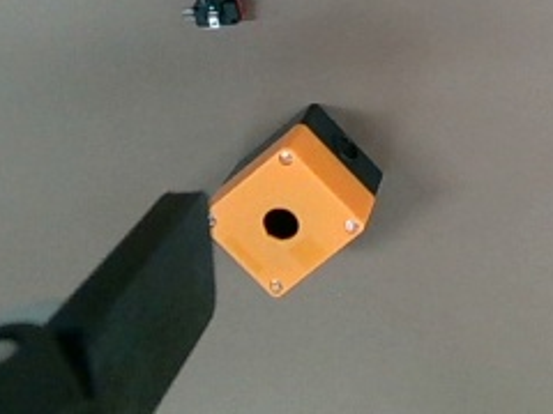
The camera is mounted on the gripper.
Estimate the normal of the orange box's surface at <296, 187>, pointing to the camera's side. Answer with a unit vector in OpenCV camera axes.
[-0.26, 0.49, -0.83]
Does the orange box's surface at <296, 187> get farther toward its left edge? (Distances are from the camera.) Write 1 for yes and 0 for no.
1
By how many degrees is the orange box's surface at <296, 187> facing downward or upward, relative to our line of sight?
29 degrees downward
